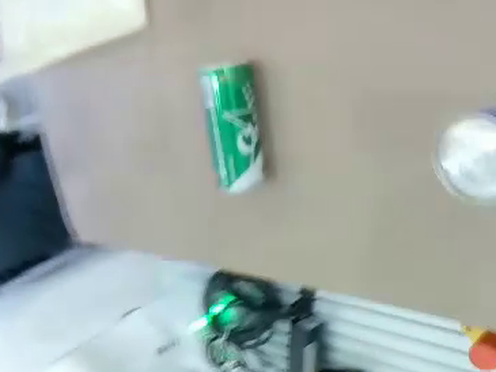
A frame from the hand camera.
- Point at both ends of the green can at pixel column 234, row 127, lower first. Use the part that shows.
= column 239, row 191 and column 229, row 64
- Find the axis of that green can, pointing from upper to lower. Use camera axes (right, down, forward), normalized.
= [0.09, 0.97, 0.21]
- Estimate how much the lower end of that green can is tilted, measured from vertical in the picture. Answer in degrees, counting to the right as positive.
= 5
